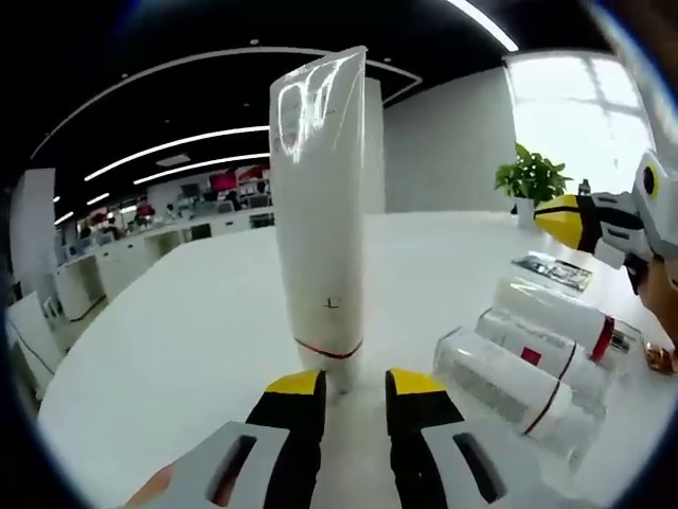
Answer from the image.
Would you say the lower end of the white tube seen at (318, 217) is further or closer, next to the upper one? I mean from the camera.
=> further
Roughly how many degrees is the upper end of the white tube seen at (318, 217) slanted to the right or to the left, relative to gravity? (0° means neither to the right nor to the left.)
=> 1 deg right
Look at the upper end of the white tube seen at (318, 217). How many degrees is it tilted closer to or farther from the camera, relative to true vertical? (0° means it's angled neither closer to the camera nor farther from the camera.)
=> 1 deg farther
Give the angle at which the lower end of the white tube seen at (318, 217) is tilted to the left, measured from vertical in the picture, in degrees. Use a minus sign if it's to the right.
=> -3
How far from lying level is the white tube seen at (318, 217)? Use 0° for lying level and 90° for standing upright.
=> 89 deg
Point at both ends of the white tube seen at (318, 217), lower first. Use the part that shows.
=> (334, 391) and (315, 47)
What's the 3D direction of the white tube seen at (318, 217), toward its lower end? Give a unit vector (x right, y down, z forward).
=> (0.05, 0.97, 0.26)
